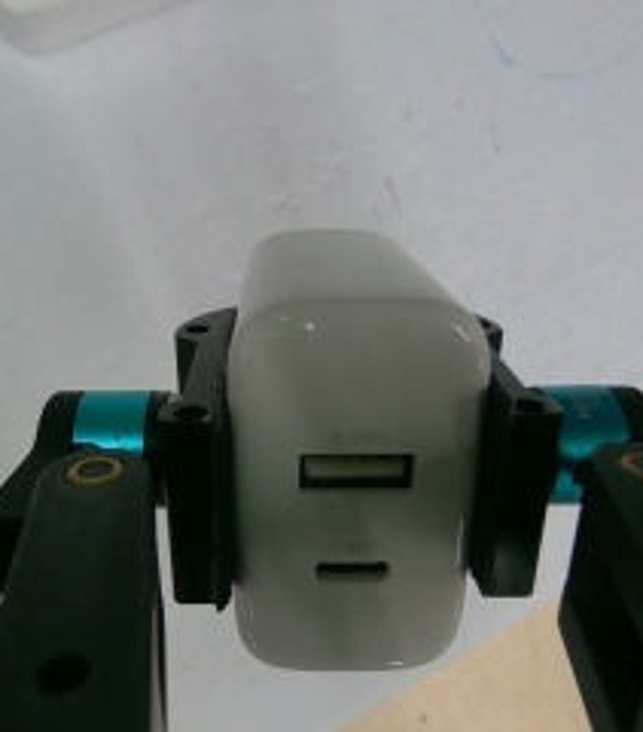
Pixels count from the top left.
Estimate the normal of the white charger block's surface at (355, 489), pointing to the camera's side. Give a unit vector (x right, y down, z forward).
(0.07, 0.28, -0.96)
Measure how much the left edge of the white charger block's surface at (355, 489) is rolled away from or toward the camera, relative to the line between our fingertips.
1 degree away
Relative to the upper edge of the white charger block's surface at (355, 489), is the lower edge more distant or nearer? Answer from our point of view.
more distant
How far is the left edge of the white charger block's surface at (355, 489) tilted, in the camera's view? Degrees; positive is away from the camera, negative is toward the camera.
-7
